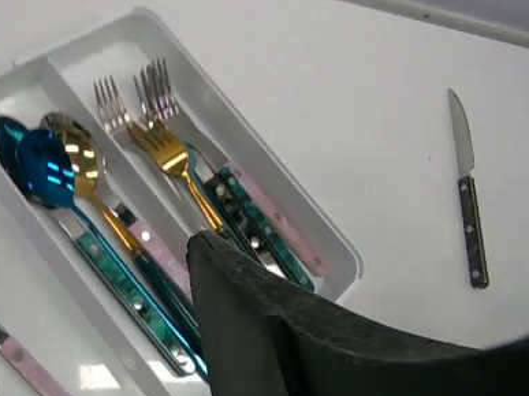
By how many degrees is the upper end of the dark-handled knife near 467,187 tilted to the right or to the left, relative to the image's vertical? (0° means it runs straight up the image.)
7 degrees left.
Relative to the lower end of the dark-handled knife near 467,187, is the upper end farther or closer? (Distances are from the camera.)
Farther.
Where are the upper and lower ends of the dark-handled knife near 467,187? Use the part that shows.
455,88 and 478,288
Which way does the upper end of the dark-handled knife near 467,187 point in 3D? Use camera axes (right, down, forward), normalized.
(0.11, -0.82, 0.57)
